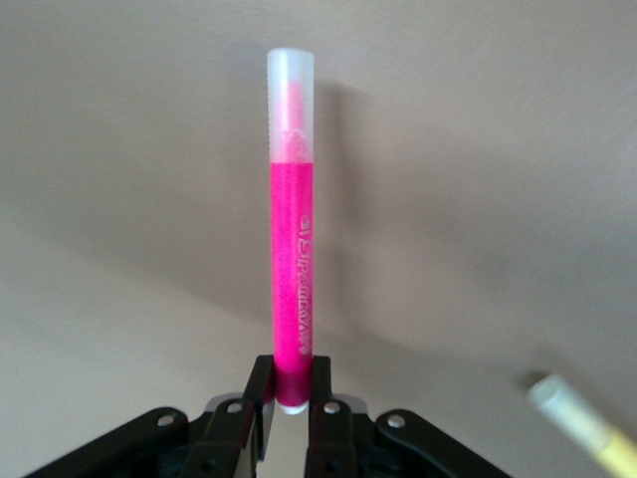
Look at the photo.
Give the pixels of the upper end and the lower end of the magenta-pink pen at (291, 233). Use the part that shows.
(291, 49) and (291, 413)

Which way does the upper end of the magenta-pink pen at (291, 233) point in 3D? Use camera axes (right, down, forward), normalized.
[0.01, -0.98, -0.20]

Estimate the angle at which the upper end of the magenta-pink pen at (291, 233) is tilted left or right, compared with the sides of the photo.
0 degrees

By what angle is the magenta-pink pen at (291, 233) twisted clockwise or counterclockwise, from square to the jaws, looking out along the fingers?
Clockwise by 2 degrees

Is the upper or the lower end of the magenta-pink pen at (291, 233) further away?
The lower end

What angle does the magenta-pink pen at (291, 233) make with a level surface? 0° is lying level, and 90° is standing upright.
10 degrees

